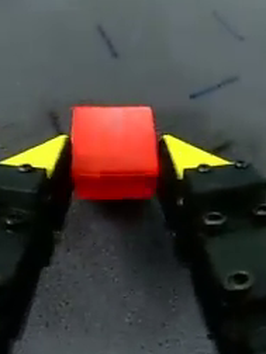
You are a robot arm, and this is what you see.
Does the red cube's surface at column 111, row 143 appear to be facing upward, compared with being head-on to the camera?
yep

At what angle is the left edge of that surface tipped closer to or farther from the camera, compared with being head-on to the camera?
closer by 1°

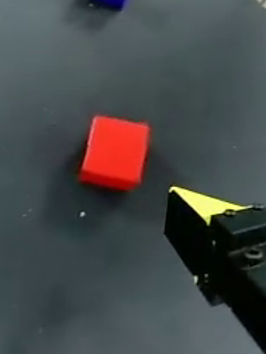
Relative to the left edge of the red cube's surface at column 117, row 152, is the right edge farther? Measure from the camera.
yep

